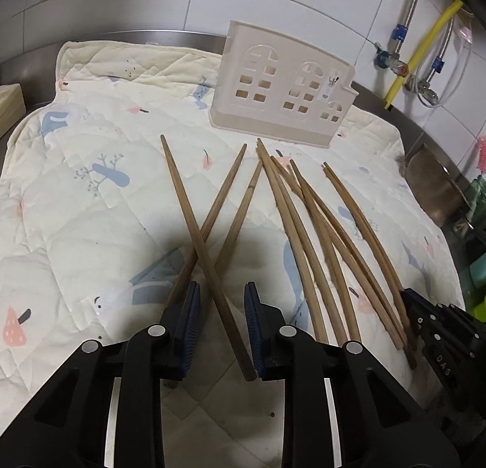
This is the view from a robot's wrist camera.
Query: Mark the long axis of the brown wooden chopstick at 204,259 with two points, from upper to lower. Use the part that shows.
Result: 162,134 and 252,380
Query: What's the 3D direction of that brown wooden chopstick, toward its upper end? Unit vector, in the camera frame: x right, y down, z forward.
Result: [-0.39, -0.80, 0.45]
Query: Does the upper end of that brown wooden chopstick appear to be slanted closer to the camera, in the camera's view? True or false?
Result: False
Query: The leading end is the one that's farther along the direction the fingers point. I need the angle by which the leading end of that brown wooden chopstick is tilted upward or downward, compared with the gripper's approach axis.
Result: Upward by 43°
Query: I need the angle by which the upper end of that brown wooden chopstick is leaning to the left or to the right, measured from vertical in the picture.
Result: To the left by 20°
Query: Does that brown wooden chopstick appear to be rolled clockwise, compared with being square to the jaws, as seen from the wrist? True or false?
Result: False
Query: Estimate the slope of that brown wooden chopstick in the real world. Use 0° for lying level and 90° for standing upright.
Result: 1°
